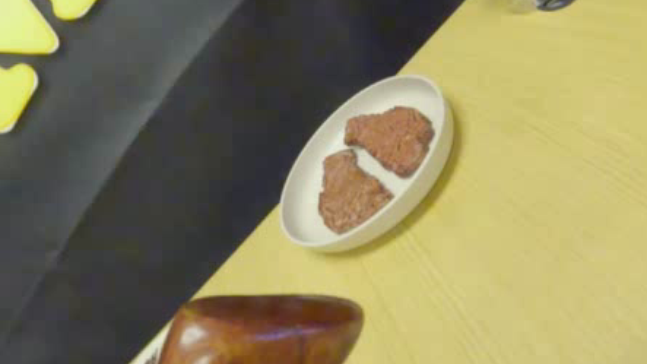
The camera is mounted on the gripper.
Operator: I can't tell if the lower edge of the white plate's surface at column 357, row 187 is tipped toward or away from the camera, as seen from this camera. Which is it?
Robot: Toward.
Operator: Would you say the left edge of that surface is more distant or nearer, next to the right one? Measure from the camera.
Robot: More distant.
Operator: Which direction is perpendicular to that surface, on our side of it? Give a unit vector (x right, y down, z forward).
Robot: [-0.70, -0.54, -0.47]
